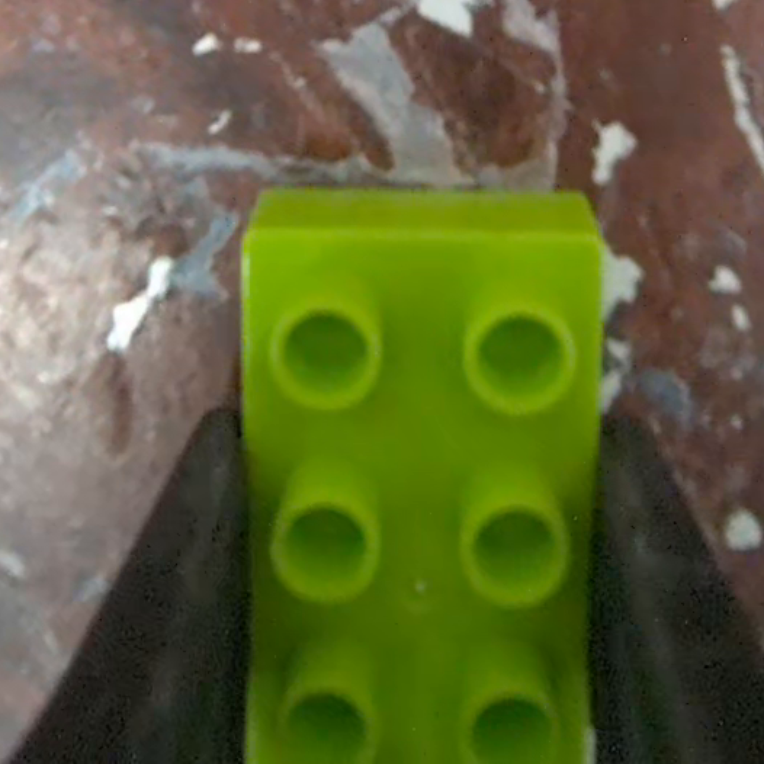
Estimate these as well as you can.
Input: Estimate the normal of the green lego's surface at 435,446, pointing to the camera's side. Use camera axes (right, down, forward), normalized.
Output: [-0.05, 0.43, -0.90]
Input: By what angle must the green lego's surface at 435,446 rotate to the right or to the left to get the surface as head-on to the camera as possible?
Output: 0°
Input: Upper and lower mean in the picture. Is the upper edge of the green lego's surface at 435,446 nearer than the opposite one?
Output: yes
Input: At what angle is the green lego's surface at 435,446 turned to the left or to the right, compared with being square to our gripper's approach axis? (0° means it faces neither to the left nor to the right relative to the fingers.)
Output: to the left by 3°
